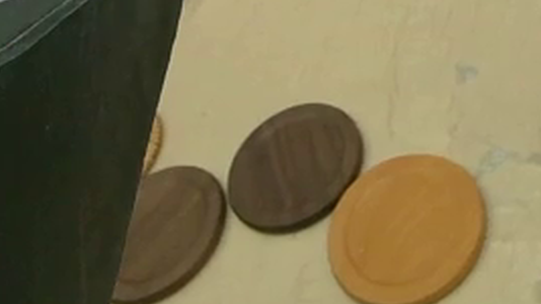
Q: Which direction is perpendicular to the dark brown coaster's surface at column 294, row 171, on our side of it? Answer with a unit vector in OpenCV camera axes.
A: [-0.42, -0.59, -0.70]
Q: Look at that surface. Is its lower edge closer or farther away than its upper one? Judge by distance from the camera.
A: Closer.
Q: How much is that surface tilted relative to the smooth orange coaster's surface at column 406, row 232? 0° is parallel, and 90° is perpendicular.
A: 0°.
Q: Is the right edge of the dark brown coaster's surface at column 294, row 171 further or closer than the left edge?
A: Closer.
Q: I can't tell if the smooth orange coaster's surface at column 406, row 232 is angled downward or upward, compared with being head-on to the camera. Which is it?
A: Upward.
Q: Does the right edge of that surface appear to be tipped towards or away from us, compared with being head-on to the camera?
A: Towards us.
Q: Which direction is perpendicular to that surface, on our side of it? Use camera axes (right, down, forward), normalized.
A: [-0.42, -0.58, -0.70]
